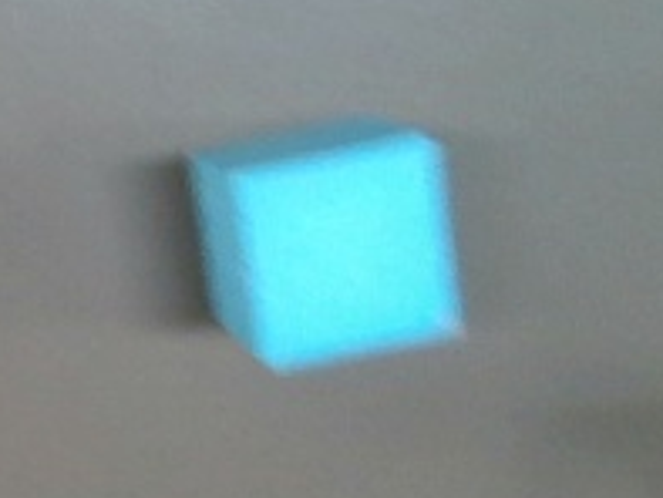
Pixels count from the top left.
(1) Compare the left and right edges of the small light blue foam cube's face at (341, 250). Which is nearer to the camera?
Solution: left
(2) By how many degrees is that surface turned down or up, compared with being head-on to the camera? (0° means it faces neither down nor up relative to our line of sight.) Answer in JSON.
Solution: {"direction": "down", "degrees": 12}
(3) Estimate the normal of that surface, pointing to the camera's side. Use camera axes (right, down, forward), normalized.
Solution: [0.28, 0.20, -0.94]
